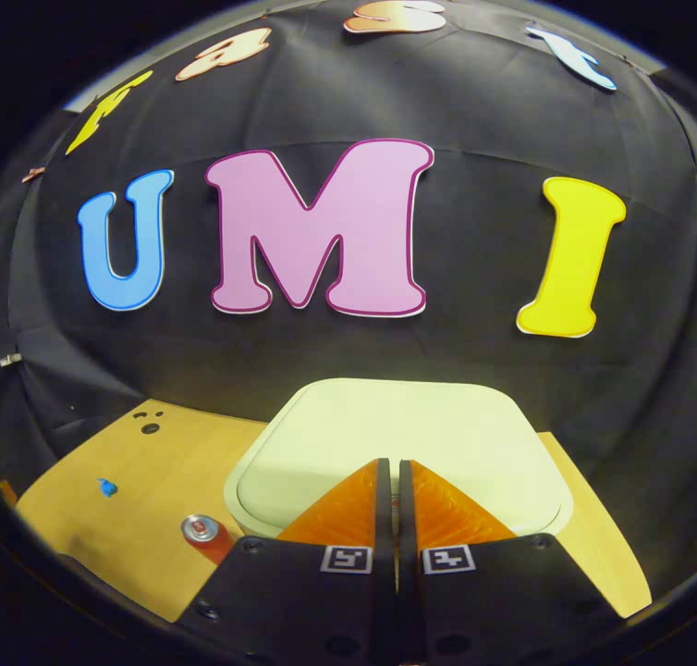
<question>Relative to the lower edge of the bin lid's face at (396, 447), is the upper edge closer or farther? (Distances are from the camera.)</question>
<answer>Farther</answer>
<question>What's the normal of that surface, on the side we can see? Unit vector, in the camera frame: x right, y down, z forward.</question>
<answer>(0.00, -0.96, -0.26)</answer>
